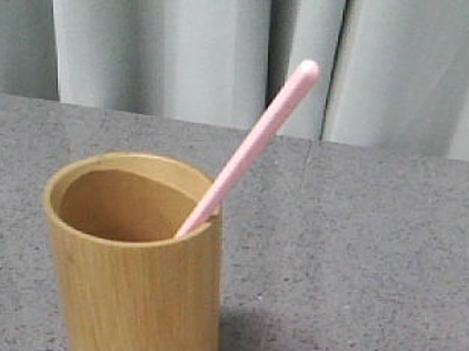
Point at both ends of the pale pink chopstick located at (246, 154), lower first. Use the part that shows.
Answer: (180, 240) and (315, 62)
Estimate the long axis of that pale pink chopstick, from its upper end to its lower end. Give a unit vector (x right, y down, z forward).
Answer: x=-0.47, y=0.60, z=0.64
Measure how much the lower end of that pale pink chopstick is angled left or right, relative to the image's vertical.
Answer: Left by 37 degrees
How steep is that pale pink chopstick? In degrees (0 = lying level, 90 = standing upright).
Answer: 60 degrees
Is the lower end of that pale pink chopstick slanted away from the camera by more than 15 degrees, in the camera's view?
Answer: Yes
